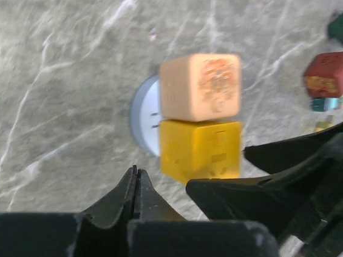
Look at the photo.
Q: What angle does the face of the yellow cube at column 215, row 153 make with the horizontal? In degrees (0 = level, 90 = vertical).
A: 5 degrees
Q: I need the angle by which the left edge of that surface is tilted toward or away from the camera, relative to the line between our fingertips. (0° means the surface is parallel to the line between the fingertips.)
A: 28 degrees toward the camera
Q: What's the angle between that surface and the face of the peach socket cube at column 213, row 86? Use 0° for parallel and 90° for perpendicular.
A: 0 degrees
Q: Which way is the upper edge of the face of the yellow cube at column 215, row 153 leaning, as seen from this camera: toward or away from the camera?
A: Toward the camera
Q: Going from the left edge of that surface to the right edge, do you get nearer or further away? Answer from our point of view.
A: Further away
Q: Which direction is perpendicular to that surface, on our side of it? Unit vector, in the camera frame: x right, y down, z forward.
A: (0.55, 0.12, -0.83)
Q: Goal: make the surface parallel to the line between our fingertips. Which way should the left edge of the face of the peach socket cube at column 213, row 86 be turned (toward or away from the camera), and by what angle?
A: Turn it 28 degrees away from the camera
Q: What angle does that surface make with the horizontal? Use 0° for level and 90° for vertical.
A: 5 degrees
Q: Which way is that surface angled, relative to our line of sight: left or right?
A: Right
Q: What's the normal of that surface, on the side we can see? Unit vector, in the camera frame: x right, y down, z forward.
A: (0.55, 0.11, -0.83)
